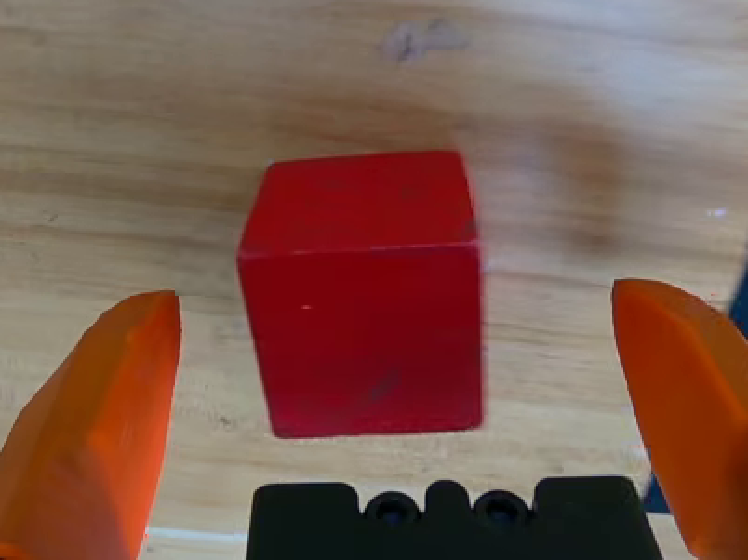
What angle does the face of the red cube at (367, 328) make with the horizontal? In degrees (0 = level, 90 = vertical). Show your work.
Normal (right, down, forward): x=0.00, y=0.48, z=-0.88
Up: x=-0.02, y=0.52, z=-0.85
Result: 3°
